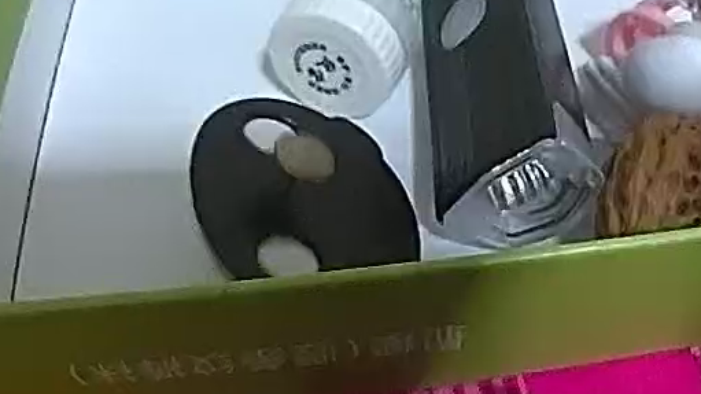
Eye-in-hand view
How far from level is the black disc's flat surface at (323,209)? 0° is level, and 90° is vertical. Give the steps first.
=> Normal (right, down, forward): (0.31, -0.61, -0.73)
Up: (-0.06, -0.65, -0.76)
Result: 22 deg.
